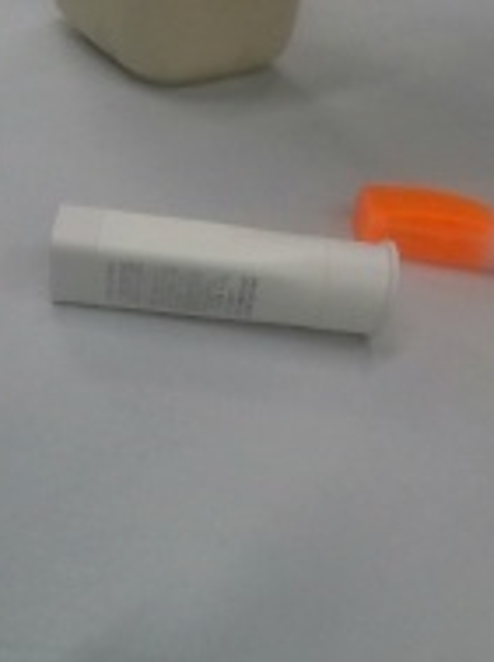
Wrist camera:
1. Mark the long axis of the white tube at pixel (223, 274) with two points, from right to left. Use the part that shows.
(395, 289) and (52, 259)
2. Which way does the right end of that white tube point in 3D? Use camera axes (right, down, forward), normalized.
x=0.99, y=0.09, z=0.12
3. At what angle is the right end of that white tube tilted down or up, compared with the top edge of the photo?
down by 5°
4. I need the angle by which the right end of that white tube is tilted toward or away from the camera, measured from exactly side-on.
away by 5°
